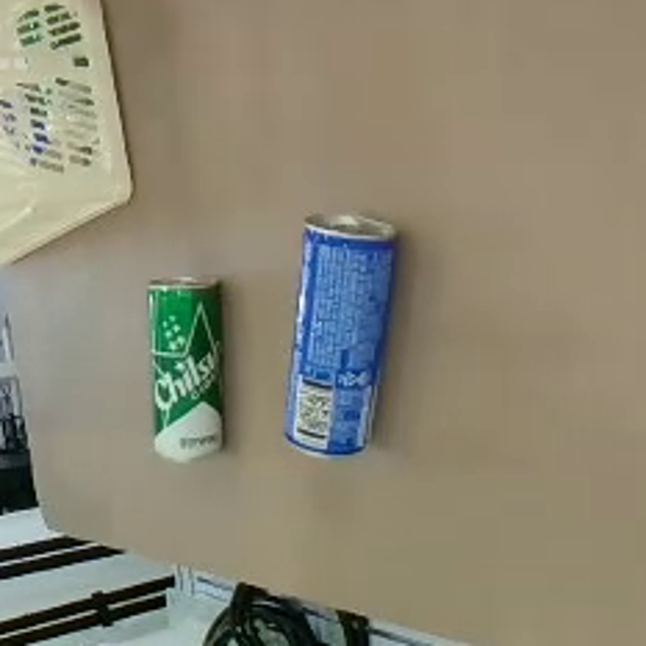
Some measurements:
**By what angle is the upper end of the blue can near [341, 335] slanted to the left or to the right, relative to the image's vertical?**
7° right

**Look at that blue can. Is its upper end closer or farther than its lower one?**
closer

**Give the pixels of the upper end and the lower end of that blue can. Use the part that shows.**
[355, 215] and [324, 456]

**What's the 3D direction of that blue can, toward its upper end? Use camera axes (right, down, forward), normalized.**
(0.12, -0.95, -0.29)

